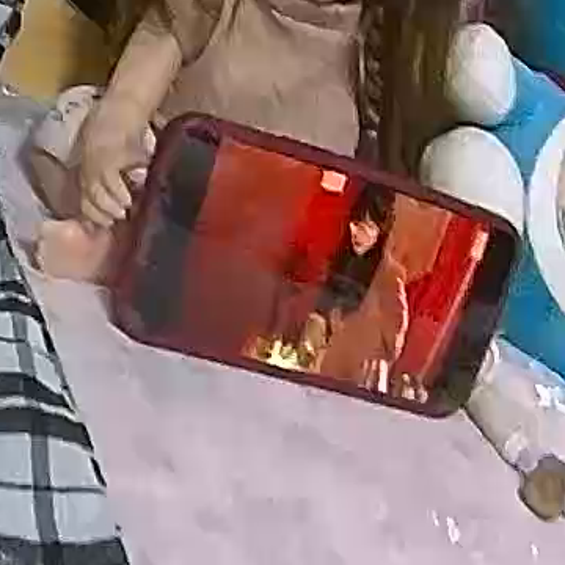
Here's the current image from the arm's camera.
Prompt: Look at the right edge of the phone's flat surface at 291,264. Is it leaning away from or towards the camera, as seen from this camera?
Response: Away from the camera

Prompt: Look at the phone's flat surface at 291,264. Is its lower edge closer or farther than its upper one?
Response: Farther

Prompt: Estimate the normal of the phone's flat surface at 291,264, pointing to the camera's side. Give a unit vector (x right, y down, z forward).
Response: x=0.38, y=0.32, z=-0.87

